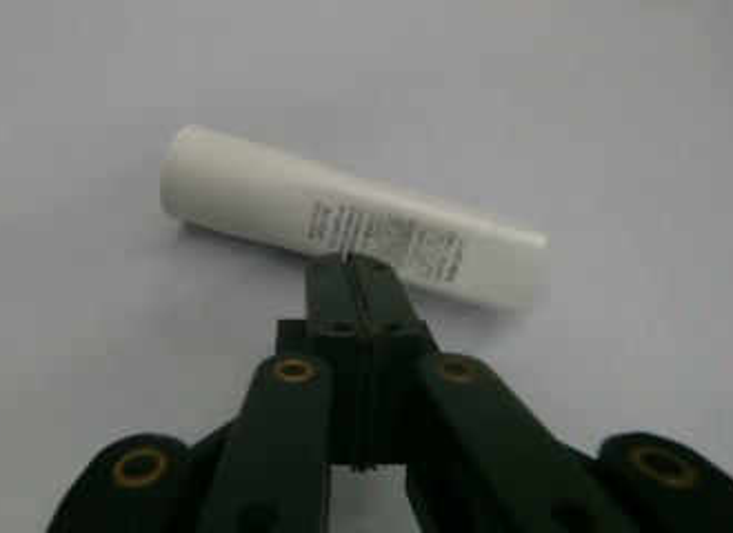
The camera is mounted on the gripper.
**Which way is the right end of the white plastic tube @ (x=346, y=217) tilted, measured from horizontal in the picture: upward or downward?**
downward

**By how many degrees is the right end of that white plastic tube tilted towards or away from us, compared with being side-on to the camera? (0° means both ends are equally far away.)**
0°

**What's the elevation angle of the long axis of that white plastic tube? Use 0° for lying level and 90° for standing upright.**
3°

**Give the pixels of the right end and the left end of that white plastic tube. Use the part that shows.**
(x=536, y=273) and (x=165, y=164)

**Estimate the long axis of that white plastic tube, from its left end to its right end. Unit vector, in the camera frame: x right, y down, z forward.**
(0.95, 0.29, 0.07)

